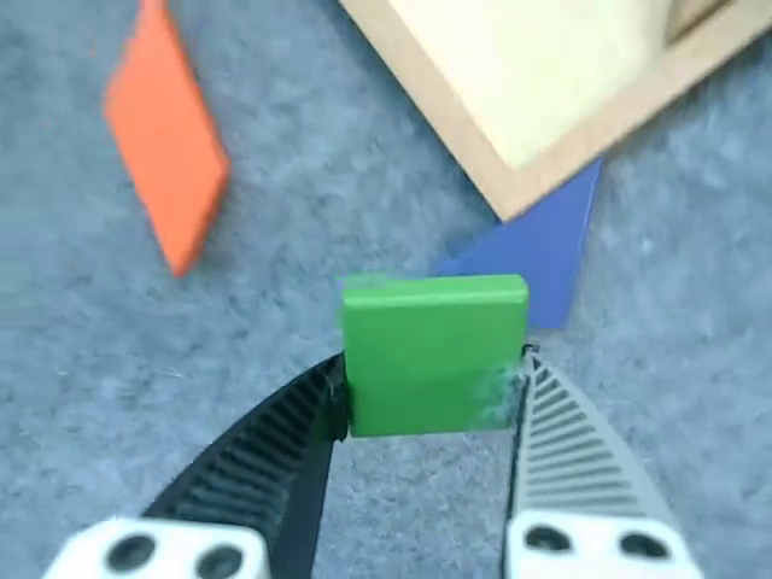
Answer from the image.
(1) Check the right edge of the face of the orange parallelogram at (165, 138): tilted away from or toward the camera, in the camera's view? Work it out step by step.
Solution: Normal (right, down, forward): (-0.13, 0.20, -0.97)
Result: toward
